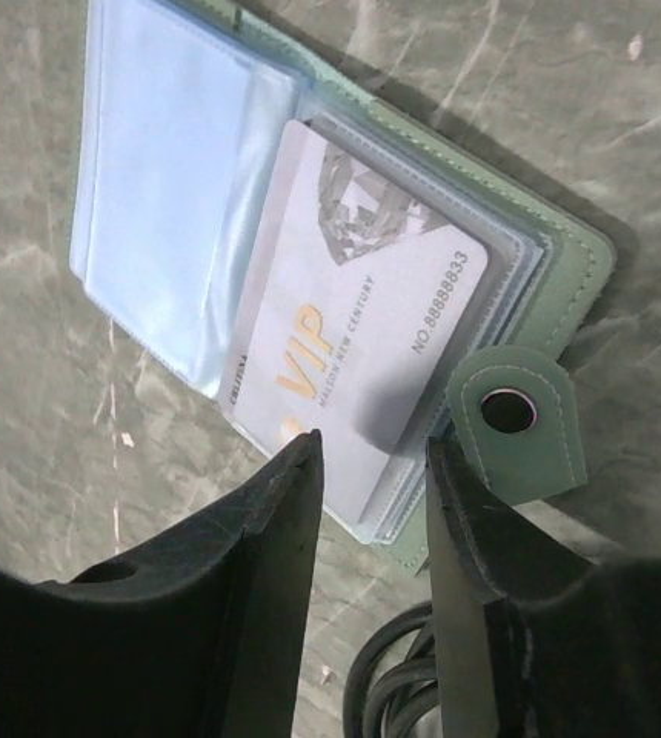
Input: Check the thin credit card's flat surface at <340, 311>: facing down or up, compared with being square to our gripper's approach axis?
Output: Up.
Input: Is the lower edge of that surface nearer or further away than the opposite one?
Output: Further away.
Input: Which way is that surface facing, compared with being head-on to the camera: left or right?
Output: Left.
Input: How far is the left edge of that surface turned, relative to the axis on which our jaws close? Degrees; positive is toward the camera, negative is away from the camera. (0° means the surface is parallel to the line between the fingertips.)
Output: -35
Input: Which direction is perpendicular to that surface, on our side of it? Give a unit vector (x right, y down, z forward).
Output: (-0.66, 0.29, -0.70)
